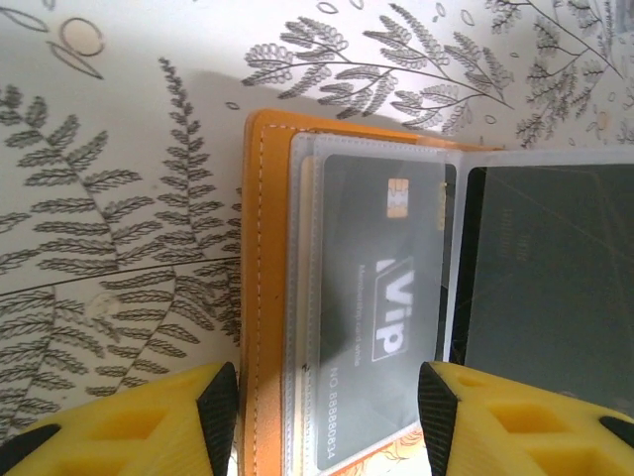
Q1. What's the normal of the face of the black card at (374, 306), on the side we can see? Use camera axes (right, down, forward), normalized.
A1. x=0.52, y=0.16, z=-0.84

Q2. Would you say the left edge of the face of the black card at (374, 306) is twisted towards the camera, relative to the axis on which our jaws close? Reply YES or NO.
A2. YES

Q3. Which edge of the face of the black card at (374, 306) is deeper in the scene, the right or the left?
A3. the right edge

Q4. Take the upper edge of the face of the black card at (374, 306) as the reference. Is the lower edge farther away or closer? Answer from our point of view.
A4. farther away

